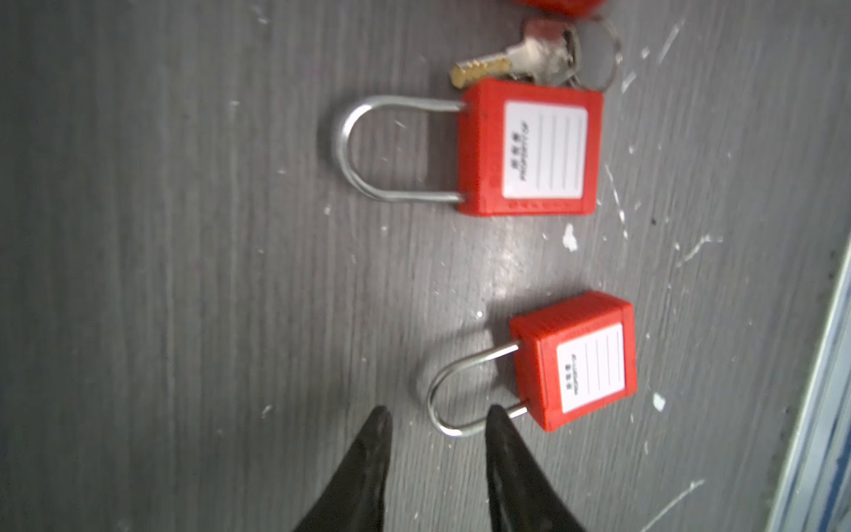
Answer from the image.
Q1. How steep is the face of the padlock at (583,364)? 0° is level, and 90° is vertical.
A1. 1 deg

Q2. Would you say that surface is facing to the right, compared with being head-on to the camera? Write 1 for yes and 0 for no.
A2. 1

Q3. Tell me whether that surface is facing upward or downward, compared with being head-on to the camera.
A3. down

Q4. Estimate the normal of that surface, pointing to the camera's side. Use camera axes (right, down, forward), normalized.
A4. [0.22, 0.18, -0.96]

